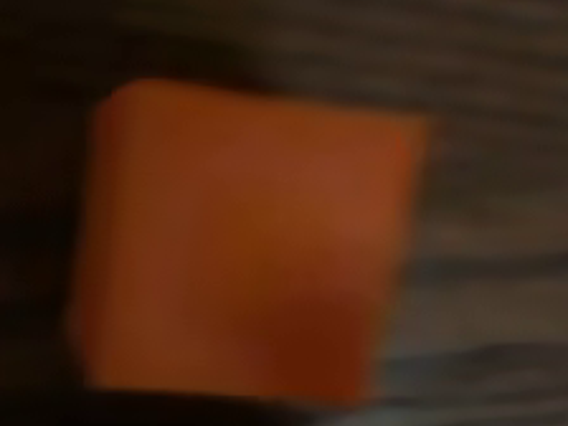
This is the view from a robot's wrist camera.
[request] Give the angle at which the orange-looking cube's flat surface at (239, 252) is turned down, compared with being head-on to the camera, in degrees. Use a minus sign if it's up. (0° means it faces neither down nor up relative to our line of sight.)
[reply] 6
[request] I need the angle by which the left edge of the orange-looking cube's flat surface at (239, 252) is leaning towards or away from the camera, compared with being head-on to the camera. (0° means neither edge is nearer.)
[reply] Towards the camera by 15°
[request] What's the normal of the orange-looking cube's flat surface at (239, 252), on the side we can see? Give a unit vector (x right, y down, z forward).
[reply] x=0.30, y=0.06, z=-0.95
